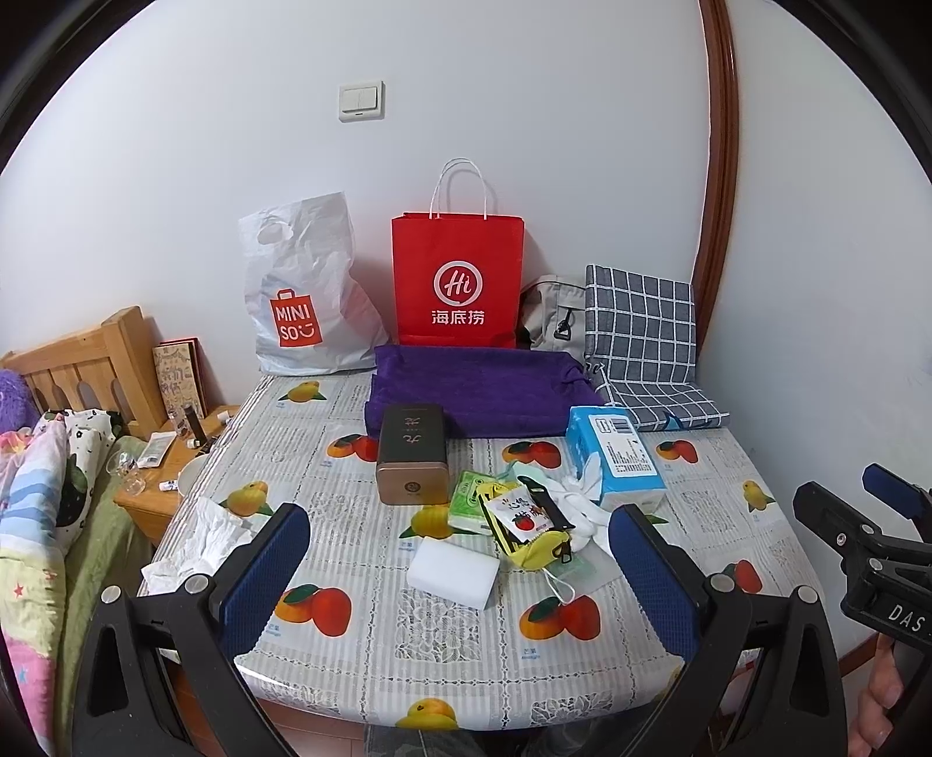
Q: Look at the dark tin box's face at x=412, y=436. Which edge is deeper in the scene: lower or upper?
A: The upper edge.
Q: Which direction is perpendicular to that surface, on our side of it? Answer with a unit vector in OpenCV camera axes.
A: [0.04, -0.84, -0.54]
